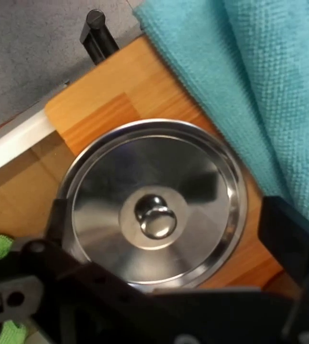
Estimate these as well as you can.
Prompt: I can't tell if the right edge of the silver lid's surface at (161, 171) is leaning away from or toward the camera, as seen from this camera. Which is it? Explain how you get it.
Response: Normal (right, down, forward): (0.14, 0.26, -0.96)
Result: Away

